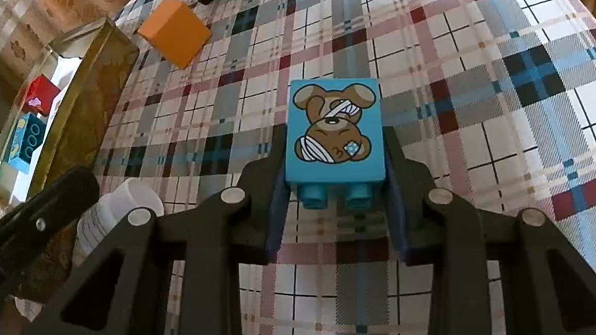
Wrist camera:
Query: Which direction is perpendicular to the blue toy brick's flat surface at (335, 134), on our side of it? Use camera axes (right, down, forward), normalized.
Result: (-0.02, -0.30, -0.95)
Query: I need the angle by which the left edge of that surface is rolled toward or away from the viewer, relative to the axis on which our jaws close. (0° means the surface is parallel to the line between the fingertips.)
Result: Toward by 4 degrees.
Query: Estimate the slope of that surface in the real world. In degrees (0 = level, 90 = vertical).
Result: 29 degrees.
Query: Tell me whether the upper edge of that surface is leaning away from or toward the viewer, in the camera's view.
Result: Away.
